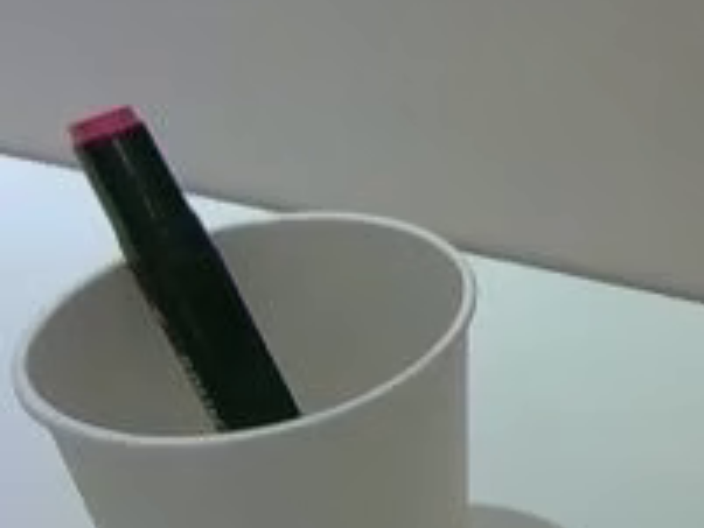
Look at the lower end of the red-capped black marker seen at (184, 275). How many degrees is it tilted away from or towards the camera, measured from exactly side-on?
away by 12°

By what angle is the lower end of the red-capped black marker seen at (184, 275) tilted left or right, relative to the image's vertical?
right by 28°

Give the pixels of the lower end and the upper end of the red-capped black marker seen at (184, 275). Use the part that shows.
(267, 430) and (98, 115)

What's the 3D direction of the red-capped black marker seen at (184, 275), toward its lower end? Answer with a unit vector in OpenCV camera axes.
[0.40, 0.89, 0.23]

